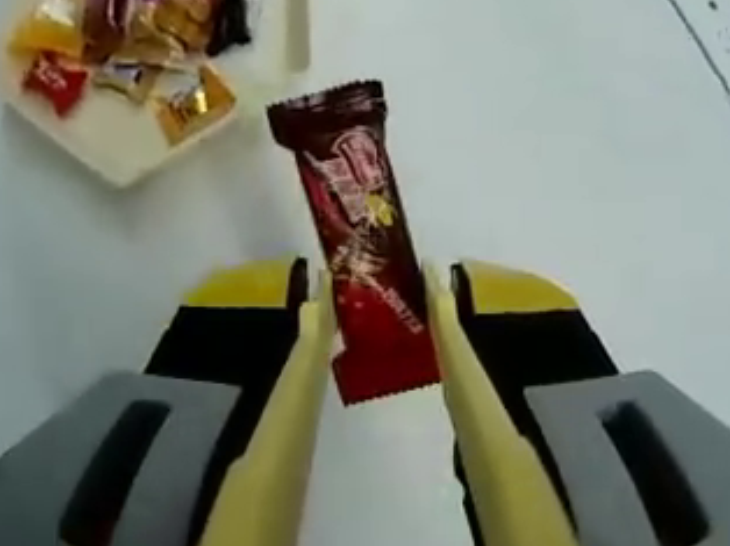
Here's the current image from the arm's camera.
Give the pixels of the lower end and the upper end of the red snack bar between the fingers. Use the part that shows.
(401, 394) and (330, 88)
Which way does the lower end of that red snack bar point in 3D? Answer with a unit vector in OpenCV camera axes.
[0.22, 0.97, -0.07]
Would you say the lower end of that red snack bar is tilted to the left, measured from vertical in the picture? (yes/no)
no
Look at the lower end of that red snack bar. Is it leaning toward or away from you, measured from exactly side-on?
toward
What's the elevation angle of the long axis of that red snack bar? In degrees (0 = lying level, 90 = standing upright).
2°
